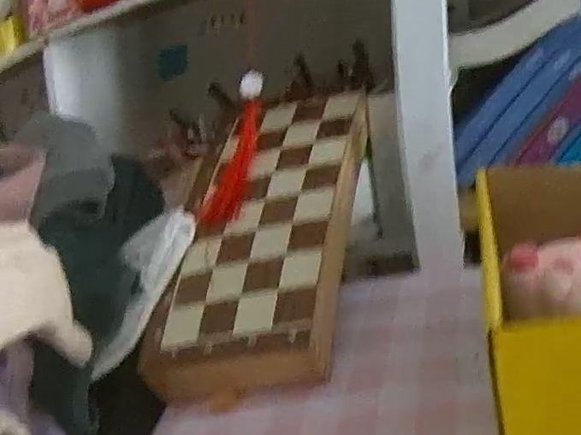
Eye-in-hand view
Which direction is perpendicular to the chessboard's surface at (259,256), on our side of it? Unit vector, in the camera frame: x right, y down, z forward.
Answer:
[-0.32, -0.68, -0.65]
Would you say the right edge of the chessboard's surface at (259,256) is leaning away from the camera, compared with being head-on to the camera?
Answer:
no
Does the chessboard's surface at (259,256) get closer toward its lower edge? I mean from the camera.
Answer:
yes
